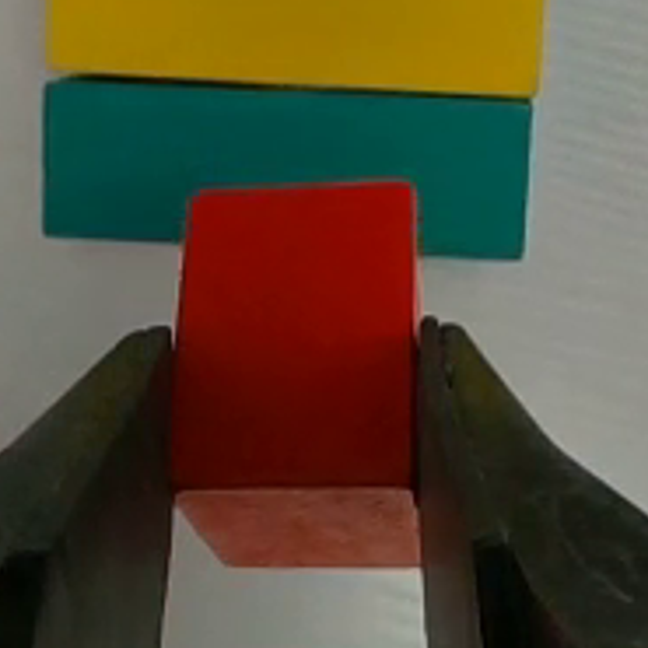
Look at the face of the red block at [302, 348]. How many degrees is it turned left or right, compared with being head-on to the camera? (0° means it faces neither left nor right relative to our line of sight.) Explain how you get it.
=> Normal (right, down, forward): x=-0.12, y=-0.47, z=-0.87
Result: left by 9°
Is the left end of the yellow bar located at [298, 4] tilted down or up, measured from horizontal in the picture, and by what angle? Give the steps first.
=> Ends: left [50, 3]; right [544, 5]
Result: 0°
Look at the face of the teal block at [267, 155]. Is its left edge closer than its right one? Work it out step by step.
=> Normal (right, down, forward): x=-0.10, y=0.25, z=-0.96
Result: no
